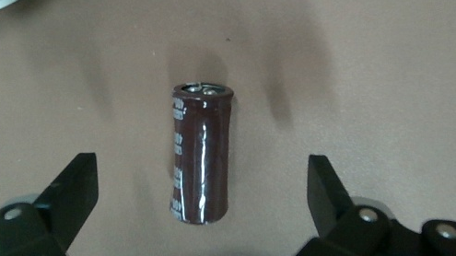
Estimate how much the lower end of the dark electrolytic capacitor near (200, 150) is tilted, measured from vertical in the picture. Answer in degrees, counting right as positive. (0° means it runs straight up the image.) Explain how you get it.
Ends: lower (198, 224); upper (202, 83)
Result: -2
